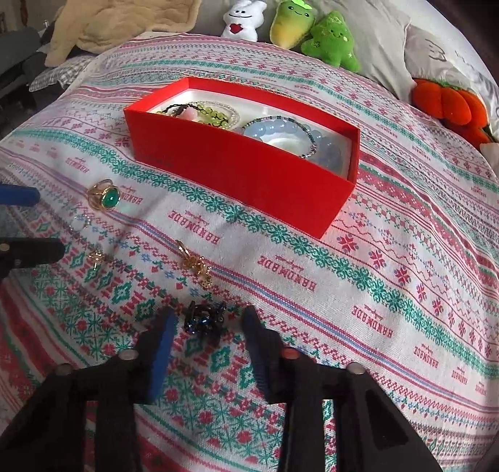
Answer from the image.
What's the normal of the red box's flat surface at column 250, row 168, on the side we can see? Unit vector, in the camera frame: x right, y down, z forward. (-0.43, 0.71, -0.56)
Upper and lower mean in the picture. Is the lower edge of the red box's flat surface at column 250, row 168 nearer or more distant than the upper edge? More distant
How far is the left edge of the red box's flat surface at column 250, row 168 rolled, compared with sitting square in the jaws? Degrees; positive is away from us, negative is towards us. 31
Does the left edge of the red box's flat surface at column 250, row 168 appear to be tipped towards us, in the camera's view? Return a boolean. False
